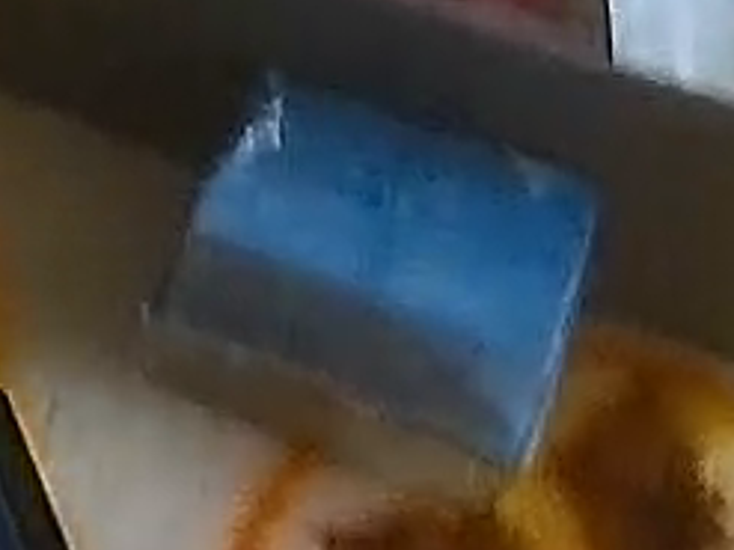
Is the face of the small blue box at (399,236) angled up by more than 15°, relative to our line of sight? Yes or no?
Yes.
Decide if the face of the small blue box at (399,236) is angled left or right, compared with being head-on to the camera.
Right.
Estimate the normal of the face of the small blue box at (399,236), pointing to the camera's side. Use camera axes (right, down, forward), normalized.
(0.20, -0.57, -0.80)
